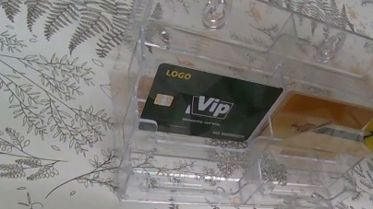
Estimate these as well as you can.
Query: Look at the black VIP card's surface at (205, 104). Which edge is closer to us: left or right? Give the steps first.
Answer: Normal (right, down, forward): x=0.13, y=0.73, z=-0.67
Result: Left.
